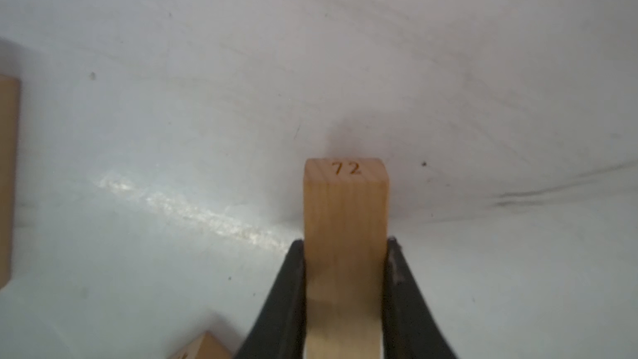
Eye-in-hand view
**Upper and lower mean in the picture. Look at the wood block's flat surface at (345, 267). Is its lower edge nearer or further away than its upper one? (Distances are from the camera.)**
further away

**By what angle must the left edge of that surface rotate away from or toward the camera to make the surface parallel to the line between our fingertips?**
turn it 2 degrees away from the camera

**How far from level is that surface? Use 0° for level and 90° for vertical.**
4 degrees

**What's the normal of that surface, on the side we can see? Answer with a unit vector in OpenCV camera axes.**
[-0.03, 0.38, -0.93]

